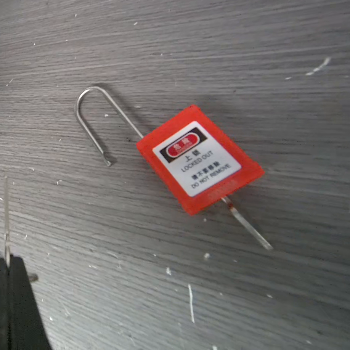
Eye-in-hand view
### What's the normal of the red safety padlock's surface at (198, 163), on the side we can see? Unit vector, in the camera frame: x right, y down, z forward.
[-0.05, -0.17, -0.98]

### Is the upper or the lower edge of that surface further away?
upper

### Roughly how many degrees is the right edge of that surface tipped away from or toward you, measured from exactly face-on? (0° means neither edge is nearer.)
0 degrees

